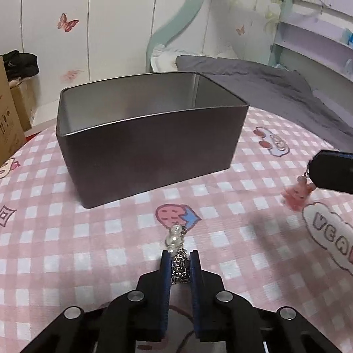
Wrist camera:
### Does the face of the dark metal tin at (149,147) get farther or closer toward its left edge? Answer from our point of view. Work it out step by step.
Normal (right, down, forward): x=0.42, y=0.66, z=-0.63
Result: Closer

